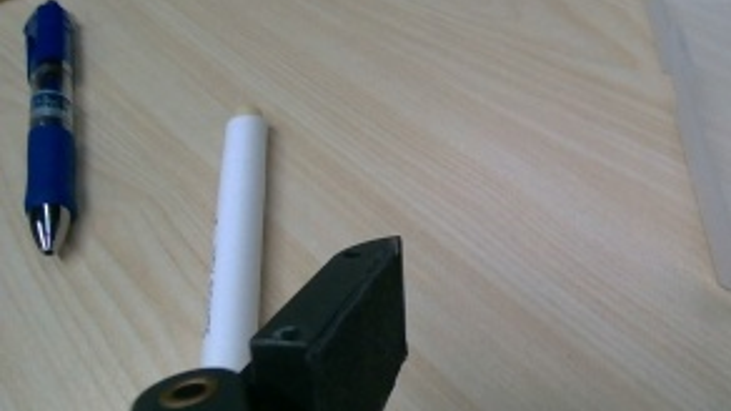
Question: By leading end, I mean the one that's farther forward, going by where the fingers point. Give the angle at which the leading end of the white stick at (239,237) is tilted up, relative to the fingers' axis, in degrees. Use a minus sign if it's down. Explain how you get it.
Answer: Ends: upper (250,108); lower (229,369)
Axis, lower to upper (right, down, forward): (-0.06, -0.75, 0.66)
Fingers: (0.27, -0.25, 0.93)
Result: 36

